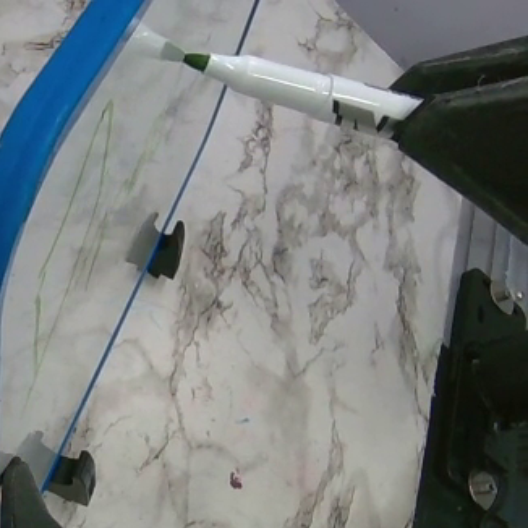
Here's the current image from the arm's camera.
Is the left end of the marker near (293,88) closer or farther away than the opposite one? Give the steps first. Ends: left (183,57); right (411,121)
Axis, right to left (right, down, forward): x=-0.89, y=-0.27, z=-0.36
Result: closer
